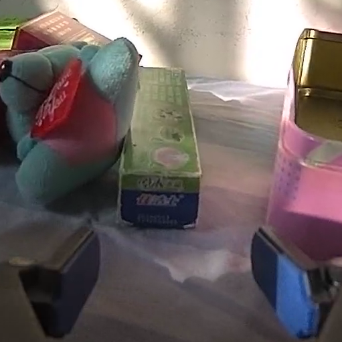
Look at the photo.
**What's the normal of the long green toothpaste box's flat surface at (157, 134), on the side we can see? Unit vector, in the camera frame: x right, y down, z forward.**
(0.06, -0.90, -0.44)

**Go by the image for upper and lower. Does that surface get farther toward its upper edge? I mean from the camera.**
Yep.

